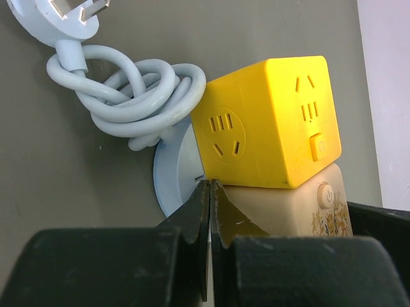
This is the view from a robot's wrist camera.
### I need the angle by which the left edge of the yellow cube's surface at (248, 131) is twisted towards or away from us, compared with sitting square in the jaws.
37 degrees away from us

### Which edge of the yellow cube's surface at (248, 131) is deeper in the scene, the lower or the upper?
the lower edge

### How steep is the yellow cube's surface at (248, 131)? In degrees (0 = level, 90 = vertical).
83 degrees

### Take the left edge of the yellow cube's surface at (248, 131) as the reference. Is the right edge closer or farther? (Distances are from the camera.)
closer

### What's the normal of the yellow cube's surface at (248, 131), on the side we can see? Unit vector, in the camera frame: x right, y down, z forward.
(-0.63, 0.33, -0.70)

